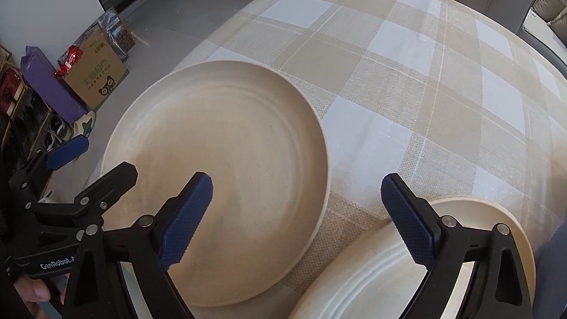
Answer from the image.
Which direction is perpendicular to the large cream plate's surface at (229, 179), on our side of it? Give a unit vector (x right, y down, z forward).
[-0.11, -0.38, -0.92]

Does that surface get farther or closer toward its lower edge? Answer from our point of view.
Closer.

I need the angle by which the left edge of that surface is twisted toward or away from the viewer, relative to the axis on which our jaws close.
Away by 4°.

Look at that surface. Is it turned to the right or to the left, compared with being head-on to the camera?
Left.

